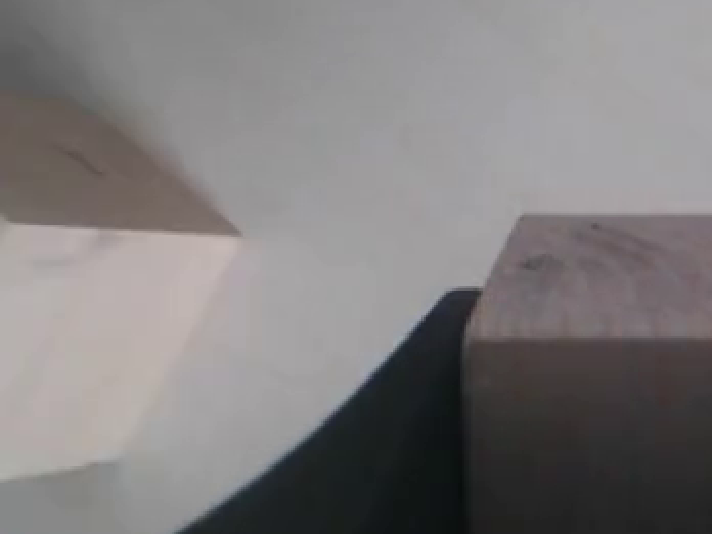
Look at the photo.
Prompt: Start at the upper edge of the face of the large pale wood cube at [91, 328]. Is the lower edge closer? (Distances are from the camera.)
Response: no

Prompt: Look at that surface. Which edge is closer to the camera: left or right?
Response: left

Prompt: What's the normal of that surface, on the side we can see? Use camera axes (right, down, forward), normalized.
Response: (0.67, 0.55, -0.49)

